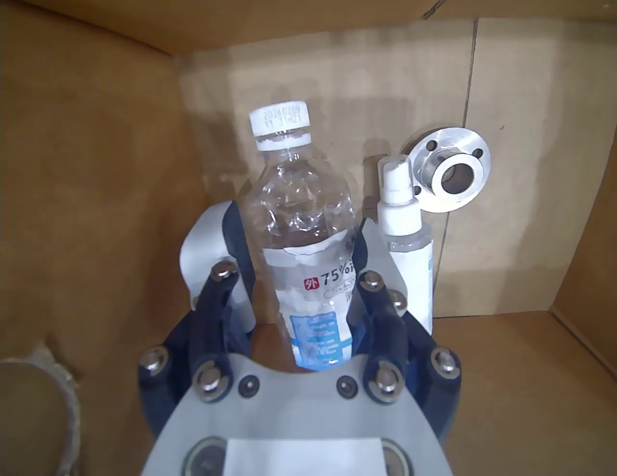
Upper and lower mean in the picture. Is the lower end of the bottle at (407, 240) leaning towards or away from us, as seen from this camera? Away
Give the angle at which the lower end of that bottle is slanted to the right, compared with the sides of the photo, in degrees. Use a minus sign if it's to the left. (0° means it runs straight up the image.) 13
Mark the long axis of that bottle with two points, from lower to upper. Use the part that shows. (429, 333) and (387, 156)
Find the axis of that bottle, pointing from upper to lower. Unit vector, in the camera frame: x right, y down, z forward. [0.32, 0.90, 0.30]
